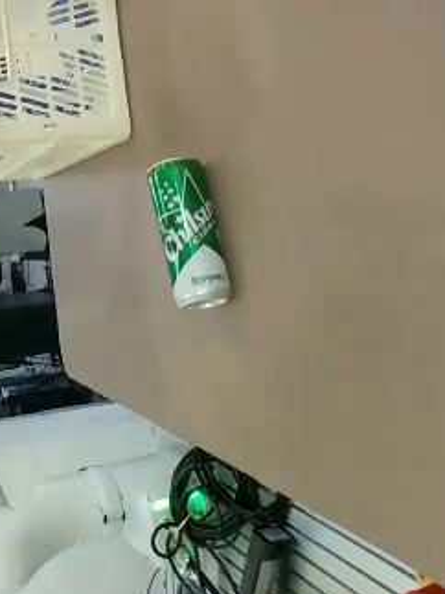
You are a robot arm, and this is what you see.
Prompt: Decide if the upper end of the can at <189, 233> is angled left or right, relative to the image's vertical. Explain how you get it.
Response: Ends: upper <171, 158>; lower <204, 308>
Result: left

